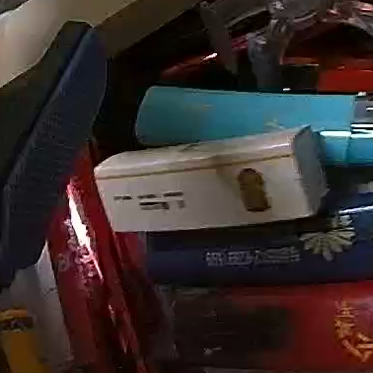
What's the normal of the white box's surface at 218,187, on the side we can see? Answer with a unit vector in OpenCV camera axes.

x=-0.44, y=0.31, z=-0.84

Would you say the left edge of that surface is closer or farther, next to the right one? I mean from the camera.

Farther

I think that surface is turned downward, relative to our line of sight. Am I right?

Yes

